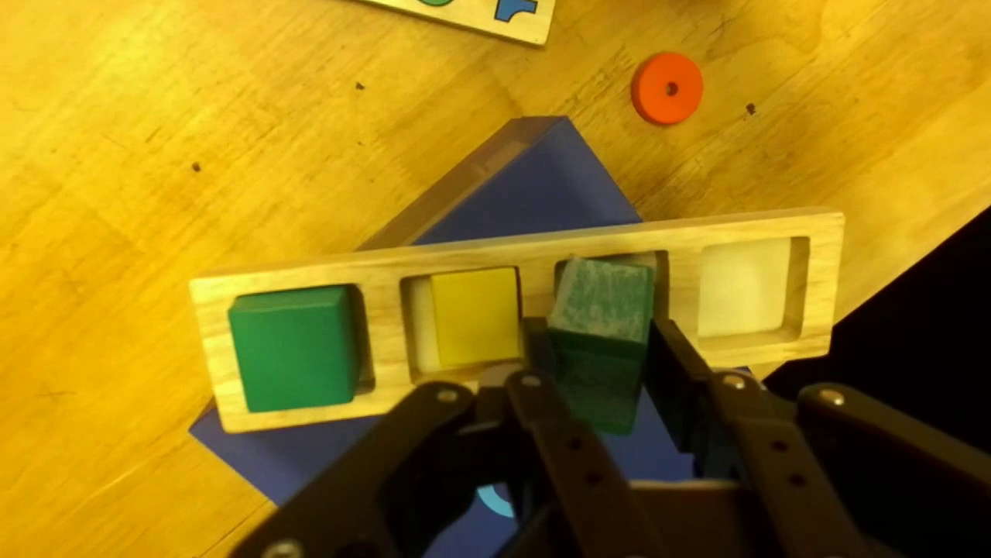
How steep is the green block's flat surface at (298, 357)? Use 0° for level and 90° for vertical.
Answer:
7°
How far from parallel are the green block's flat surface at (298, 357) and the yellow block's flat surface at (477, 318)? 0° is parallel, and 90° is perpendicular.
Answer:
7°
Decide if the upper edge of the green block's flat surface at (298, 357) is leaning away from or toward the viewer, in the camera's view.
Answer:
Toward
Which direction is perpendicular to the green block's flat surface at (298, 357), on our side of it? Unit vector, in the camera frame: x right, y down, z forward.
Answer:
(0.04, 0.35, -0.93)
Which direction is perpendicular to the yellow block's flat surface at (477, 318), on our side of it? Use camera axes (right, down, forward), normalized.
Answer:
(0.13, 0.27, -0.95)
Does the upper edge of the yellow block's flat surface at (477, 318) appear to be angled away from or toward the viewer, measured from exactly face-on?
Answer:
Toward
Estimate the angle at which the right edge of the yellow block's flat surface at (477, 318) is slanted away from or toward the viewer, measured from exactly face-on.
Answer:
Away by 6°
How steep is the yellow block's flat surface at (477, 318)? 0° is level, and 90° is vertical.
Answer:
0°
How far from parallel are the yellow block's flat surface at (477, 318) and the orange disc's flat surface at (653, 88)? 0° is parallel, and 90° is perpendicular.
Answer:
2°
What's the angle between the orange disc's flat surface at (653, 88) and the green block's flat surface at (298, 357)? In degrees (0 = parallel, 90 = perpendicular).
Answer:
8°
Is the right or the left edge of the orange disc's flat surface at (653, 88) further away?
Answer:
Right
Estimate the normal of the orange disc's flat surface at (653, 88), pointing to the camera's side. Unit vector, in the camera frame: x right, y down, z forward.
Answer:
(0.12, 0.24, -0.96)
